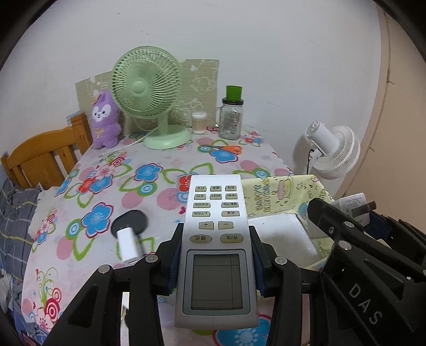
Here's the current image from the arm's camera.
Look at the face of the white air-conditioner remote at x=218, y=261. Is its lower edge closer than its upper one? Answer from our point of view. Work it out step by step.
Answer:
Normal (right, down, forward): [-0.02, -0.78, -0.63]
Result: Yep.
